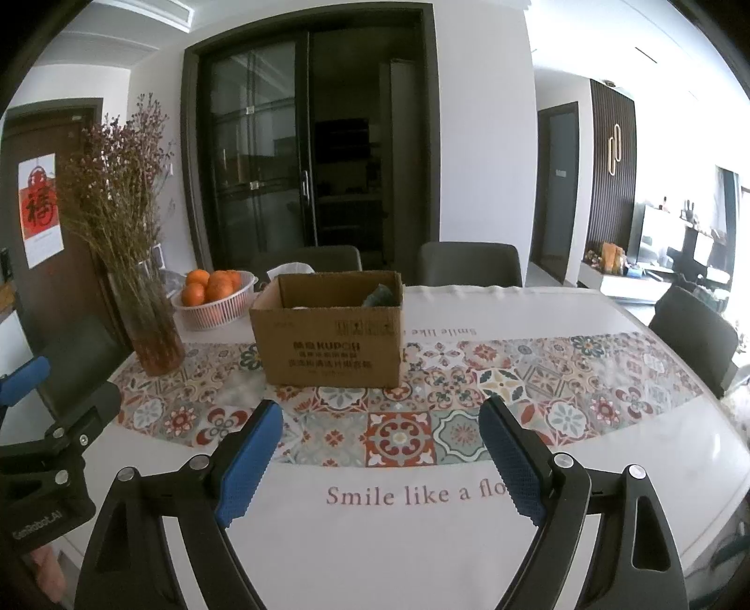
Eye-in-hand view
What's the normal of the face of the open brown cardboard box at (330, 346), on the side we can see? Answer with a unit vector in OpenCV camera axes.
(-0.05, 0.43, -0.90)
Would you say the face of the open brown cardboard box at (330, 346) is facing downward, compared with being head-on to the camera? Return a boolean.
True
